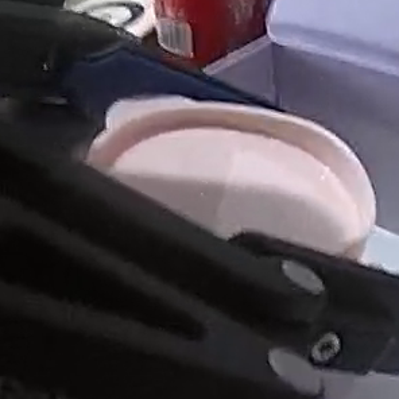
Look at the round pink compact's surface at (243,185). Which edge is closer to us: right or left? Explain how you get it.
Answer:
Normal (right, down, forward): (0.14, -0.80, -0.58)
Result: left
